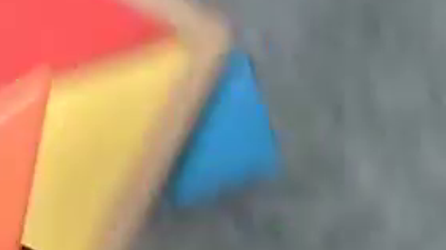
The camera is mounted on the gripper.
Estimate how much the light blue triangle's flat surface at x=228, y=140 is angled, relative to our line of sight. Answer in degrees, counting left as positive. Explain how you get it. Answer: Normal (right, down, forward): x=0.42, y=0.04, z=-0.91
Result: -25
